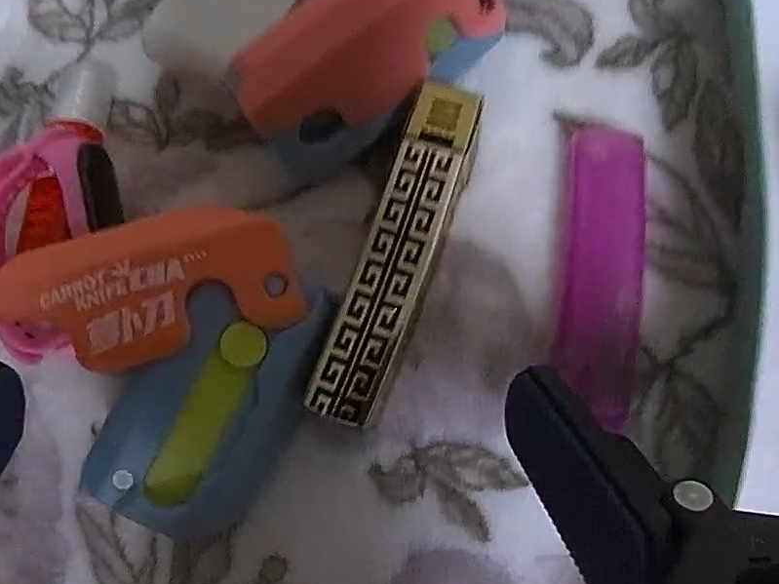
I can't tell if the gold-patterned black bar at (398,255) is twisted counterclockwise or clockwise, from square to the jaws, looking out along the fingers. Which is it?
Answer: CW
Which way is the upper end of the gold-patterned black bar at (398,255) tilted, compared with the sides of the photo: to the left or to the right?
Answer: right
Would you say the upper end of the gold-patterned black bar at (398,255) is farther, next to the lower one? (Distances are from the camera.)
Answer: yes
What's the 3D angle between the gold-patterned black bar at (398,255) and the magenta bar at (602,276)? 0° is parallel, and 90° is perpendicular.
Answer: 13°
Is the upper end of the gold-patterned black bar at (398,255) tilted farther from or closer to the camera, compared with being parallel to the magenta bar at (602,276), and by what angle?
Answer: 4° closer
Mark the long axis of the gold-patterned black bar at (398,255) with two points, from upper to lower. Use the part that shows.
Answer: (455,85) and (331,421)
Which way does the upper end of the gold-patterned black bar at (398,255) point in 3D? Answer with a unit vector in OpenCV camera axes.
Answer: (0.35, -0.93, 0.11)
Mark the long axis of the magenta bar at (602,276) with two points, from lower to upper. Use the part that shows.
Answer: (588,430) and (601,121)
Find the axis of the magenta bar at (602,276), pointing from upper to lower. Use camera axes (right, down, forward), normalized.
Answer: (-0.13, 0.98, -0.18)
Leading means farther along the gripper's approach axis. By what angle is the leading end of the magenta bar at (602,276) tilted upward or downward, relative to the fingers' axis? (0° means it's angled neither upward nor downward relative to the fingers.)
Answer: 57° up
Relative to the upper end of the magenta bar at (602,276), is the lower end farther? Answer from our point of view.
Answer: no
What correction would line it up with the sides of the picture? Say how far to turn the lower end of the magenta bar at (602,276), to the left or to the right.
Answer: turn it 2° right
